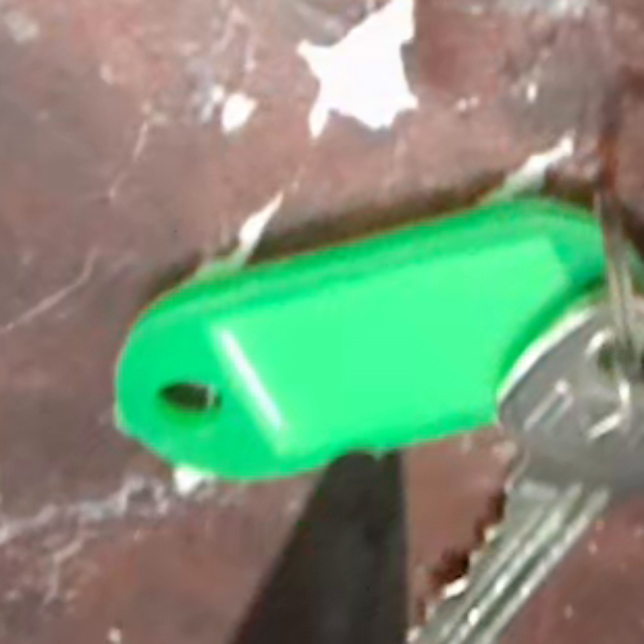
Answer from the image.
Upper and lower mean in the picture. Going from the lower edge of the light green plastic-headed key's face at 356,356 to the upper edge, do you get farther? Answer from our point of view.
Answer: Nope
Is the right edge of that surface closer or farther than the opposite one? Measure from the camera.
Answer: Closer
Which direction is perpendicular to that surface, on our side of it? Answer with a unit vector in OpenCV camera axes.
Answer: x=-0.16, y=0.68, z=-0.72
